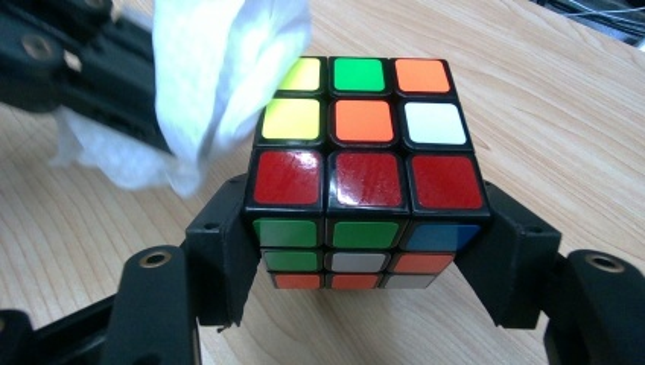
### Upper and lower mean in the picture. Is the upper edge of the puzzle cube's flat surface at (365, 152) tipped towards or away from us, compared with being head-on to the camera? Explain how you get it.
Normal (right, down, forward): x=0.01, y=-0.51, z=-0.86
Result: away from us

